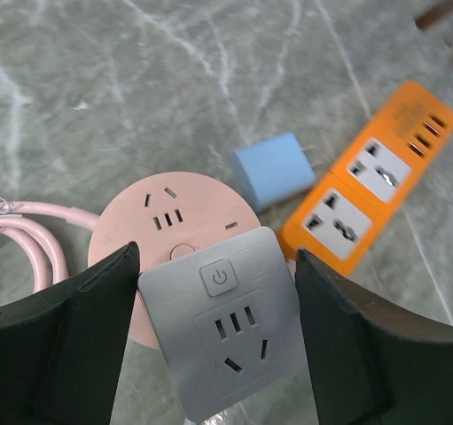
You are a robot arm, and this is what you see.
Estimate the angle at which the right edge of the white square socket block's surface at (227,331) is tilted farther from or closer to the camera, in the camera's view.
11 deg farther.
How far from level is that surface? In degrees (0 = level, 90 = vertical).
5 deg.
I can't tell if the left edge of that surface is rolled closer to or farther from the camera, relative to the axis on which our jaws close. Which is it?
Closer.
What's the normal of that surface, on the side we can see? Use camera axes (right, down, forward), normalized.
x=0.19, y=-0.21, z=-0.96
